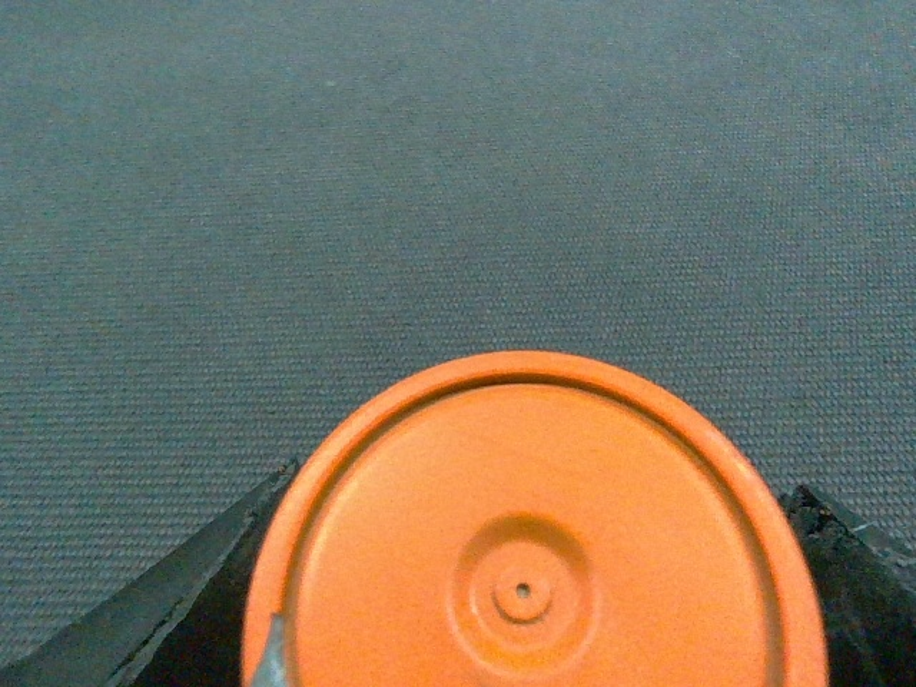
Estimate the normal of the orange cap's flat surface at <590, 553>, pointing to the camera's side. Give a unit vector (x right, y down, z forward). (0.02, -0.39, -0.92)
